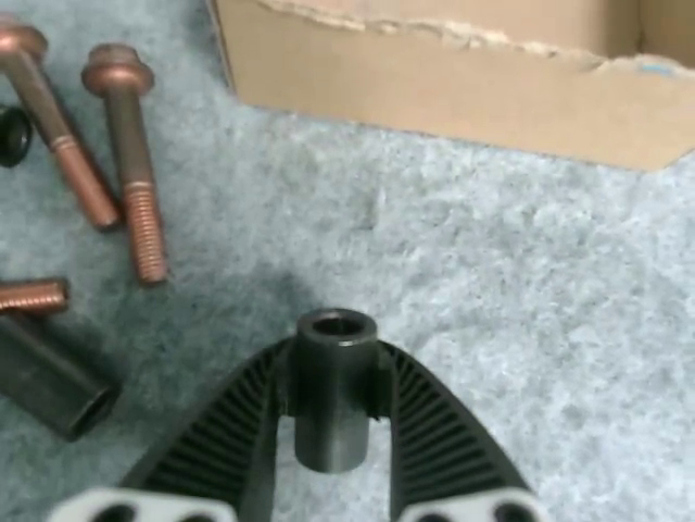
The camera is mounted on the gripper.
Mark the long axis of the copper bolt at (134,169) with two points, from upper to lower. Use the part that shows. (111,43) and (156,283)
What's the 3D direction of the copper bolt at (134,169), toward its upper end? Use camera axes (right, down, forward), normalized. (-0.25, -0.95, 0.19)
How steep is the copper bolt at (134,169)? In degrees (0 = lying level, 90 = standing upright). 4°
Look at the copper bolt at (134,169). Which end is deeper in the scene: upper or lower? upper
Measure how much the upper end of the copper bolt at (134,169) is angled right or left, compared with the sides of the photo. 10° left
